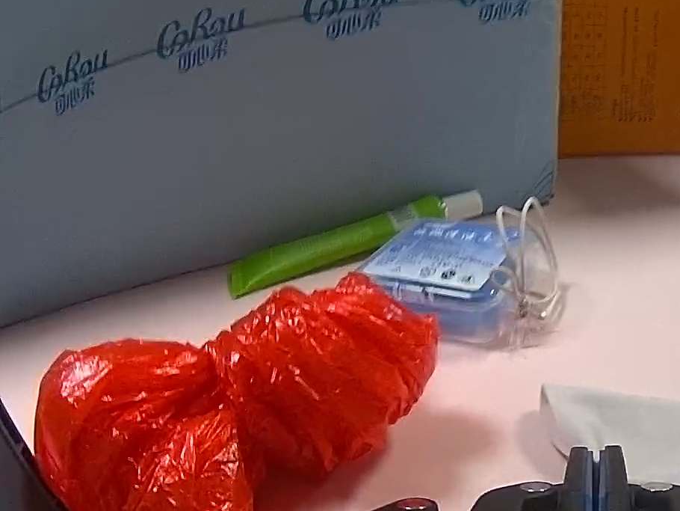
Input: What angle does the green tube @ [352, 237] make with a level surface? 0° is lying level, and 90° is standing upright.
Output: 6°
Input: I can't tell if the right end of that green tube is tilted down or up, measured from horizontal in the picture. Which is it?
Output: Up
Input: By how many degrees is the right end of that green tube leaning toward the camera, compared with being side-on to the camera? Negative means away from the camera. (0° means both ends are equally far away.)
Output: -6
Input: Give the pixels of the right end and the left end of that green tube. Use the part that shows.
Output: [480, 194] and [228, 287]
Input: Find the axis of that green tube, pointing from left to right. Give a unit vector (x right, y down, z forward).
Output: [0.94, -0.34, 0.06]
